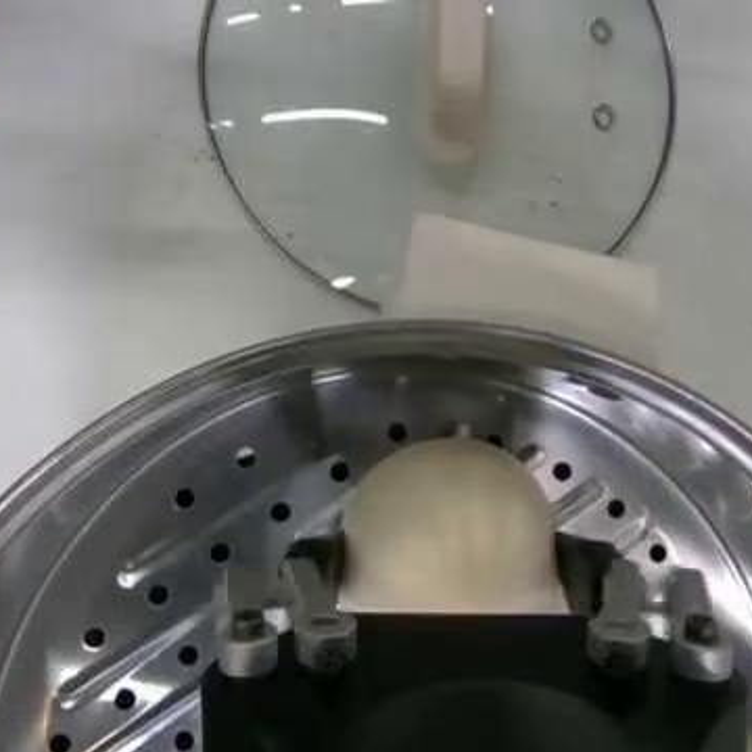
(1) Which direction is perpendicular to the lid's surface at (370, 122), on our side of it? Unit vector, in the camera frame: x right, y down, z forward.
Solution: [0.04, -0.08, -1.00]
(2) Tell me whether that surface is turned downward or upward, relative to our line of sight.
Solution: upward
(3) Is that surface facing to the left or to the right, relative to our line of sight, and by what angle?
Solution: 3° to the right
